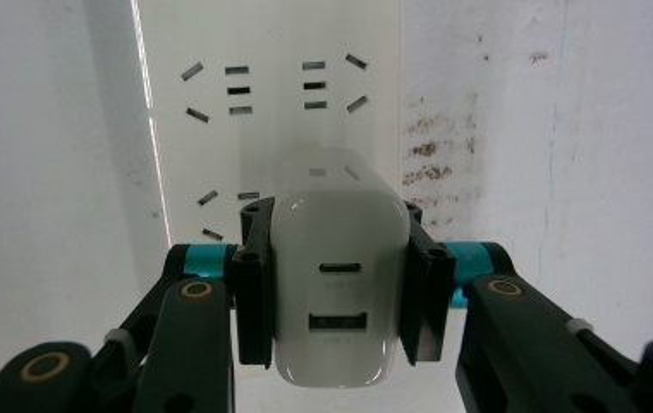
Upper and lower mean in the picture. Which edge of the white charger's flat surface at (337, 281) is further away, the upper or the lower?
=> the lower edge
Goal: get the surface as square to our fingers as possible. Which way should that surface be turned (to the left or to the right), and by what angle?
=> 0 deg
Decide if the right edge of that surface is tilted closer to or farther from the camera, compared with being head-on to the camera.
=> farther from the camera
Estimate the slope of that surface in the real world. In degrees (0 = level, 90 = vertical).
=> 5 deg
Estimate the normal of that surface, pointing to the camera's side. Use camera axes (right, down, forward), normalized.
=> [0.11, 0.28, -0.95]
